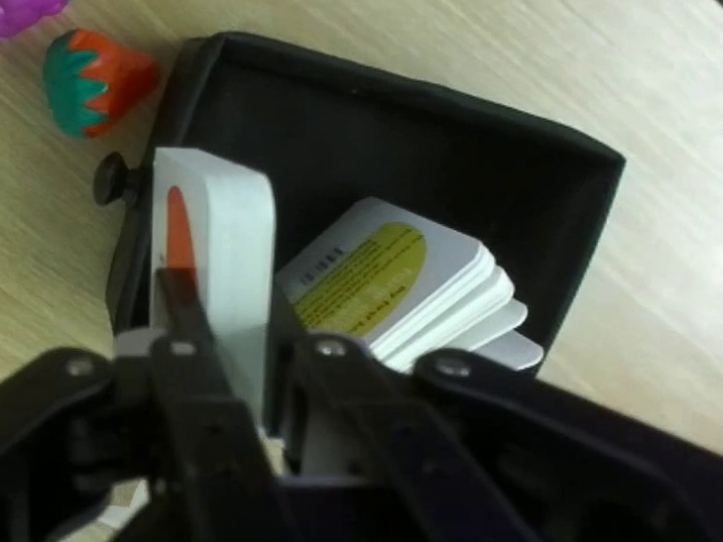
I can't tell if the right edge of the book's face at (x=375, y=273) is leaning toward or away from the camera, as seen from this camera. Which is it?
Toward
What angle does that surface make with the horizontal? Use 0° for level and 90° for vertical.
89 degrees
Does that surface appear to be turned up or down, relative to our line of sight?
Up
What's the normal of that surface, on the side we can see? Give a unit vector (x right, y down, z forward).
(-0.57, -0.68, -0.45)
